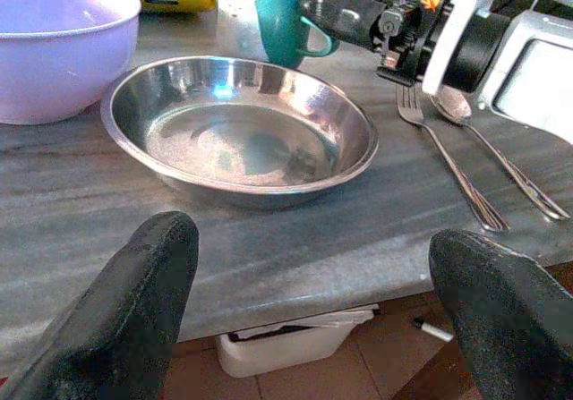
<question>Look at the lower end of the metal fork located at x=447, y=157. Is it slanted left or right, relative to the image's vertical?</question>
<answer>right</answer>
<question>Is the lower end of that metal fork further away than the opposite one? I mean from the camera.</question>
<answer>no</answer>
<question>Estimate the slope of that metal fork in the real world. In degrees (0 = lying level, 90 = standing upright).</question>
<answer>0 degrees</answer>
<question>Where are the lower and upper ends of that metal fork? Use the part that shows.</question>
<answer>x=500, y=232 and x=395, y=86</answer>
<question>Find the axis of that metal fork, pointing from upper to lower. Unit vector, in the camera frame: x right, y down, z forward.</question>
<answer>x=0.12, y=0.67, z=-0.73</answer>
